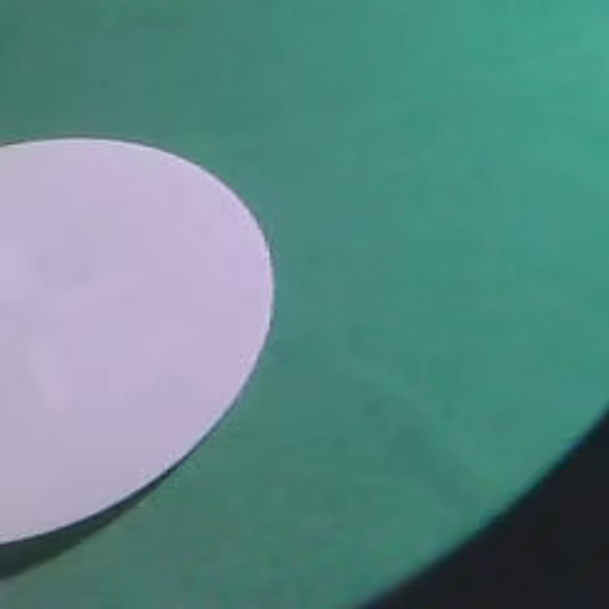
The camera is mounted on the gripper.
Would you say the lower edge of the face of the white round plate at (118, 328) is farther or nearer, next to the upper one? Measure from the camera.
Nearer.
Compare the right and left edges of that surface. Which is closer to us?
Right.
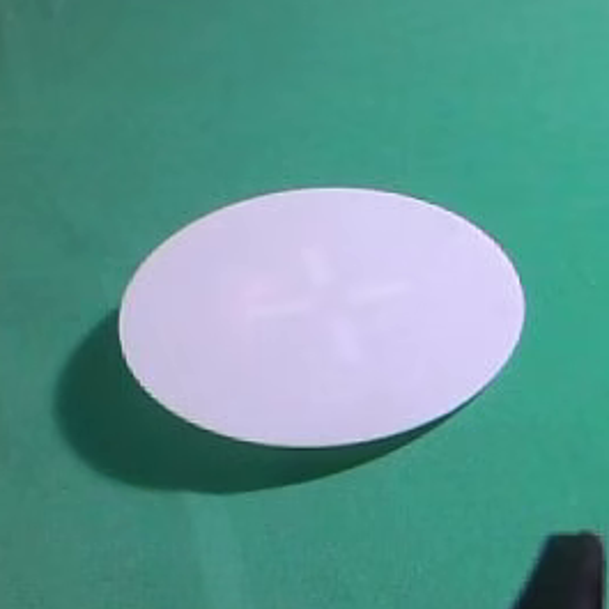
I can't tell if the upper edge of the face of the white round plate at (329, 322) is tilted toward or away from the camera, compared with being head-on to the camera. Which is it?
Away.
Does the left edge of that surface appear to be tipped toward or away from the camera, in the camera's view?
Away.
